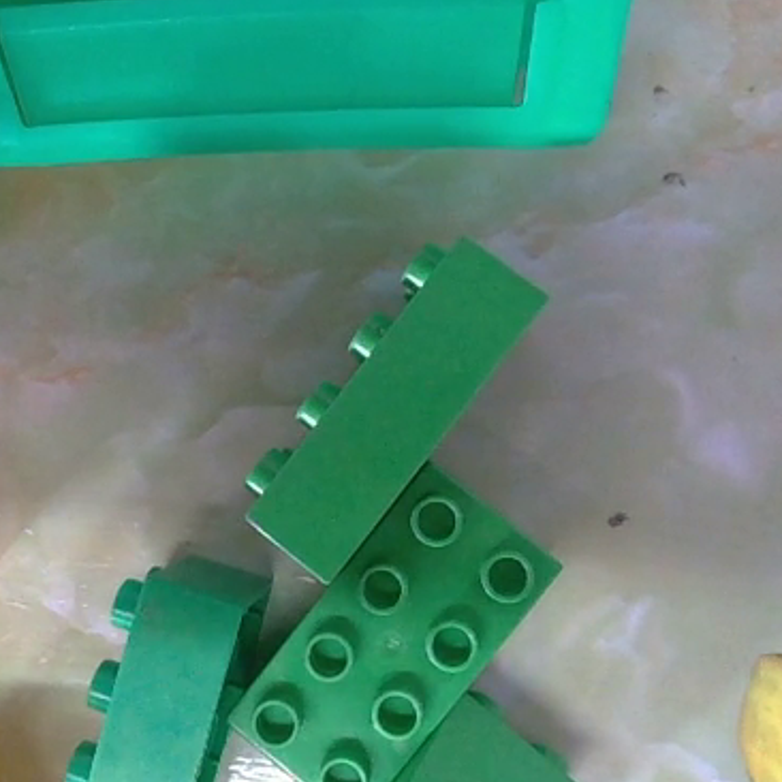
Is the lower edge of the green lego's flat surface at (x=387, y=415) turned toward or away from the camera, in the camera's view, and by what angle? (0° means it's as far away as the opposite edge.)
1 degree toward.
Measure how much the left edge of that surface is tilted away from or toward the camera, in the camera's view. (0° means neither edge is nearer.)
2 degrees away.
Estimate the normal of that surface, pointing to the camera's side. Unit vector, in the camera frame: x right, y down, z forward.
(-0.02, -0.05, -1.00)
